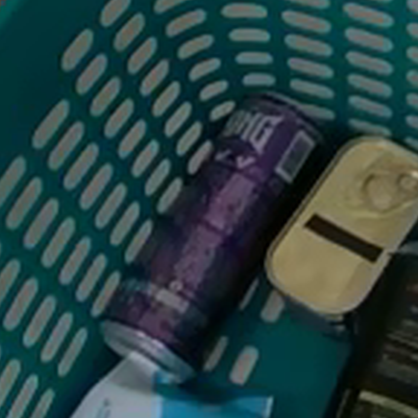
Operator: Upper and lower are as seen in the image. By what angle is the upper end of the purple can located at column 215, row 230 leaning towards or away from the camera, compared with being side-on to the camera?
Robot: 16° away
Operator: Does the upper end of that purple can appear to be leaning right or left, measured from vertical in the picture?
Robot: Right
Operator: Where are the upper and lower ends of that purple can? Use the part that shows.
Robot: column 292, row 103 and column 136, row 361
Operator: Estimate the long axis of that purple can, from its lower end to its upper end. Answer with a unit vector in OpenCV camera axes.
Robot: [0.50, -0.82, 0.28]
